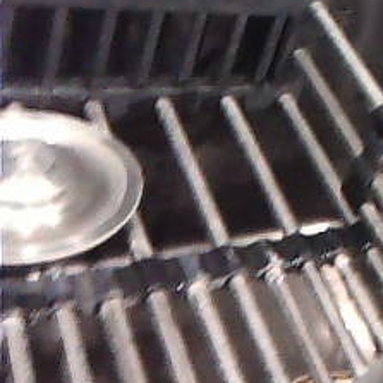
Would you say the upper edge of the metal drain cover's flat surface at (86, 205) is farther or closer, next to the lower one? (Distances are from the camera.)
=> Farther
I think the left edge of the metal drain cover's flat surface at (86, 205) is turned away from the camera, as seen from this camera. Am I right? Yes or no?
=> No
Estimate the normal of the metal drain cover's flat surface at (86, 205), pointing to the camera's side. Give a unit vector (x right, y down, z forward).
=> x=0.19, y=-0.69, z=-0.69
